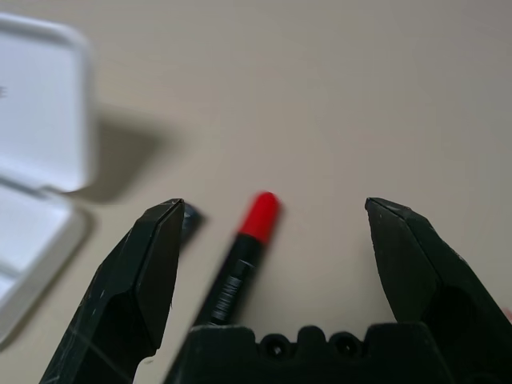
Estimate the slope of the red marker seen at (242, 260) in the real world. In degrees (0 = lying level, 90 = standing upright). 0 deg
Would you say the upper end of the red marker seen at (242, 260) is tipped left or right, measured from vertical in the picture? Right
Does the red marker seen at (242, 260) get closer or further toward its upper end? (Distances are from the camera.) Further
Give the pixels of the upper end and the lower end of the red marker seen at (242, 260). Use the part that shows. (274, 194) and (206, 331)
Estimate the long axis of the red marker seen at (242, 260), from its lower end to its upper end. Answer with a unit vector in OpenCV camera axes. [0.41, -0.77, 0.50]
